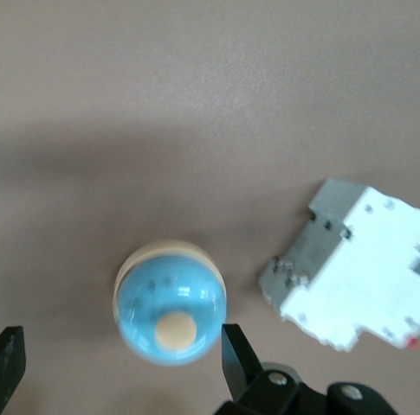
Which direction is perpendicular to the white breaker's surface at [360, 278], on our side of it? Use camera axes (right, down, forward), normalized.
[0.18, 0.21, -0.96]
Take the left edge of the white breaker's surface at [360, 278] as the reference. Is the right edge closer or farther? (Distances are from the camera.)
farther
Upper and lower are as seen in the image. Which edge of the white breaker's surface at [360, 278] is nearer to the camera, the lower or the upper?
the upper edge
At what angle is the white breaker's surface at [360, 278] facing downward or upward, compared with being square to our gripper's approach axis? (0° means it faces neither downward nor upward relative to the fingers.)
5° downward
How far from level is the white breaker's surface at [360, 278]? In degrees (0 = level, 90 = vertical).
2°
